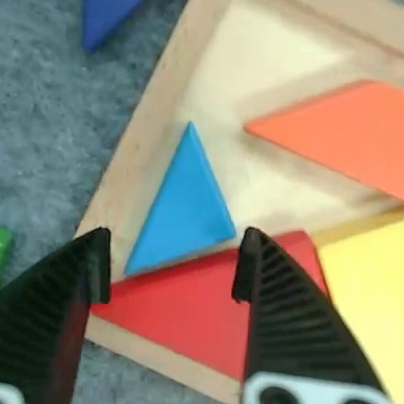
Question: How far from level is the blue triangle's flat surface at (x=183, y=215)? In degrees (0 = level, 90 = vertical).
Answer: 0°.

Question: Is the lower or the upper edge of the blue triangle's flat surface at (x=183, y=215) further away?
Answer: Lower.

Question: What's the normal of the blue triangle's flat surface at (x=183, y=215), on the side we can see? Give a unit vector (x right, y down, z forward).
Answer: x=0.02, y=0.30, z=-0.95

